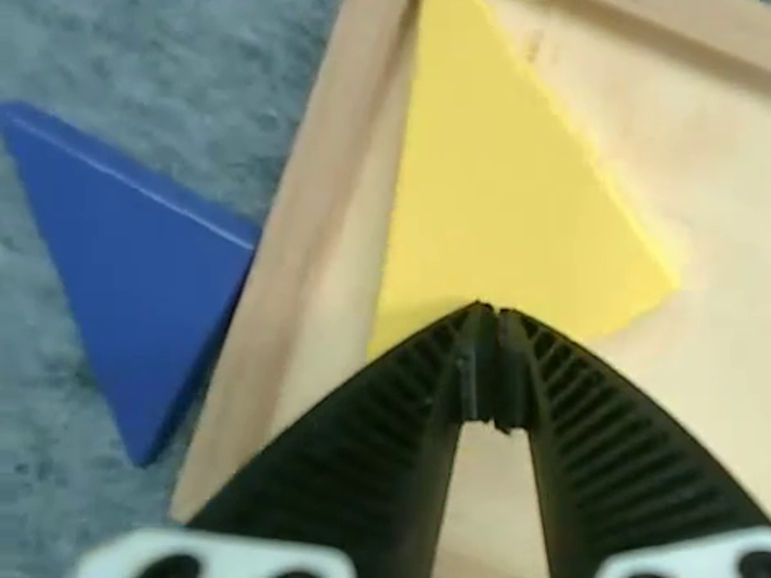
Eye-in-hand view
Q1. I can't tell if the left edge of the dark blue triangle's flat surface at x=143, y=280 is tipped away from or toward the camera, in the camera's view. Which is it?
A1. away

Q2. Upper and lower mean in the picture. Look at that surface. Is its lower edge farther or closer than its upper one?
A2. farther

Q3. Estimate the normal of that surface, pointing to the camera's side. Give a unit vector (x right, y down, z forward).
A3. [-0.22, 0.28, -0.93]

